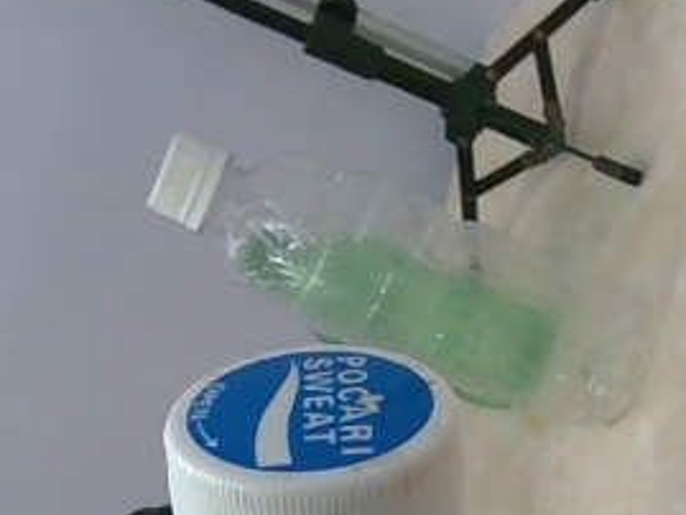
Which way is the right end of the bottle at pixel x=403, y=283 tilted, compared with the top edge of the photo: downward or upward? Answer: Down
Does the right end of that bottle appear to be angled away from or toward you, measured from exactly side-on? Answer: Away
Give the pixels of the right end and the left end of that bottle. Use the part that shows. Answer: x=637, y=392 and x=160, y=171
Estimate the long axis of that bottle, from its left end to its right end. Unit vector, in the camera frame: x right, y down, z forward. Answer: (0.89, 0.39, 0.24)
